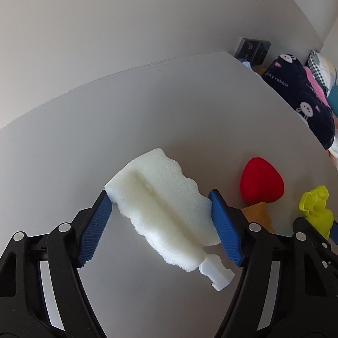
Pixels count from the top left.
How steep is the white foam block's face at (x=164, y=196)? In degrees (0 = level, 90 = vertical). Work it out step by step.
Normal (right, down, forward): (0.12, -0.33, -0.93)
Up: (0.19, -0.40, -0.90)
Result: 6 degrees.

